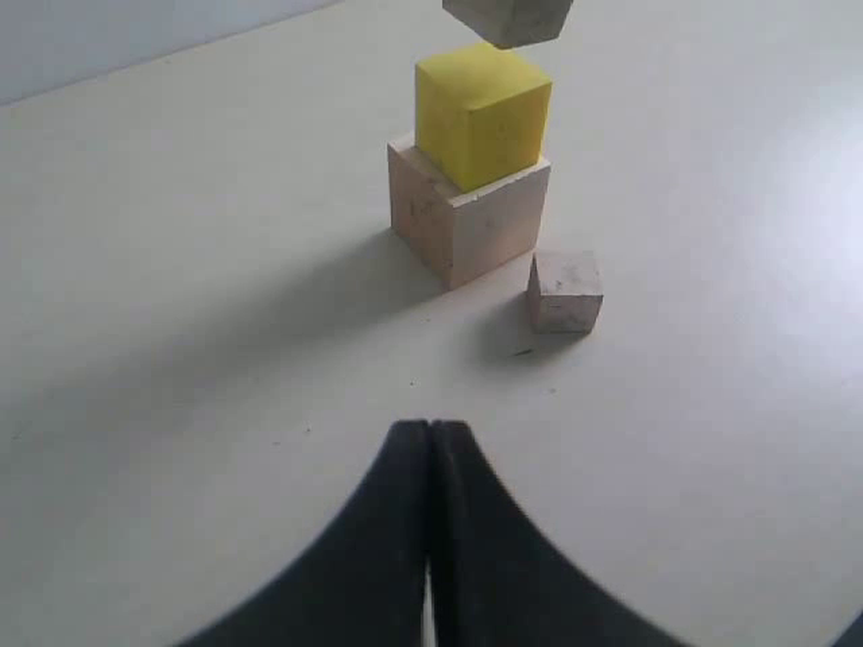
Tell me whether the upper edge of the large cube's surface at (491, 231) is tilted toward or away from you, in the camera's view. toward
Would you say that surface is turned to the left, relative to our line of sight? no
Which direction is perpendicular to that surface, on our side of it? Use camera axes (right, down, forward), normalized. (0.57, 0.65, -0.50)
